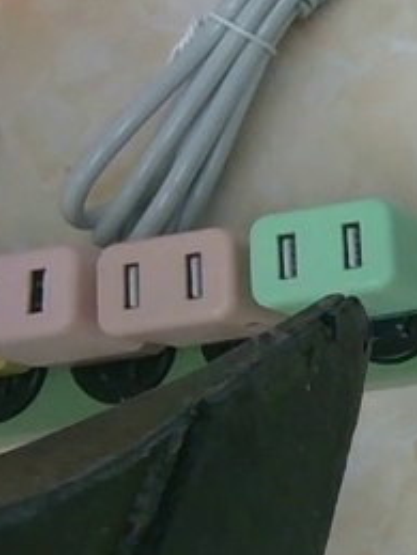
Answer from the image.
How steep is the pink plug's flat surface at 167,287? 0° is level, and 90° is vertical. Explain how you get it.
Normal (right, down, forward): (-0.53, -0.15, -0.84)
Up: (-0.52, -0.15, -0.84)
Result: 0 degrees
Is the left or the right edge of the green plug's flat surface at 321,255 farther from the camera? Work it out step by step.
Normal (right, down, forward): (-0.52, -0.14, -0.84)
Result: left
